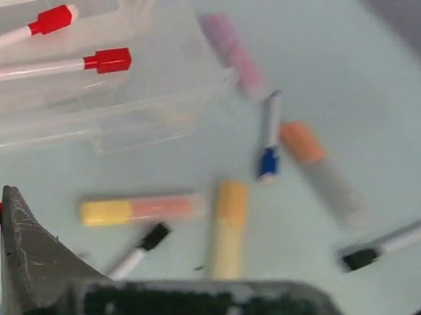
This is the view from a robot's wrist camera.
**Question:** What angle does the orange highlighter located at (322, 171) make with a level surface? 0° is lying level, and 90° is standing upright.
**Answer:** 4 degrees.

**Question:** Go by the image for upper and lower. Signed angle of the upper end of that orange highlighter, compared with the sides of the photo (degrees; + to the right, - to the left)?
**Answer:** -36

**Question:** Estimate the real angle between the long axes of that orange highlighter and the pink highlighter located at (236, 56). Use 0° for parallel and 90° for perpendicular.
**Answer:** 11 degrees.

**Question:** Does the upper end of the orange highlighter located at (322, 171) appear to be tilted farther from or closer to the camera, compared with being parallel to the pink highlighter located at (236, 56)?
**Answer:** Closer.

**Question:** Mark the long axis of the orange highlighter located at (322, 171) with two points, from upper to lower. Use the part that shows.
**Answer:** (286, 121) and (361, 225)

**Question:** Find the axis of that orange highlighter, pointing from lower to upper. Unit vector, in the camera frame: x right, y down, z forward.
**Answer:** x=-0.48, y=-0.87, z=0.13

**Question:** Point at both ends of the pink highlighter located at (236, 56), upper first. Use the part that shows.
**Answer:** (210, 12) and (262, 100)

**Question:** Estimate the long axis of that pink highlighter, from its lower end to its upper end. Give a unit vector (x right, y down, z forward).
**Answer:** x=-0.39, y=-0.88, z=0.29

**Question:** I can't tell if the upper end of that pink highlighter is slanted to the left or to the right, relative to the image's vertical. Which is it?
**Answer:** Left.

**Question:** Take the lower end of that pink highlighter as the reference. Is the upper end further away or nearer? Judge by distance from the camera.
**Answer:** Further away.

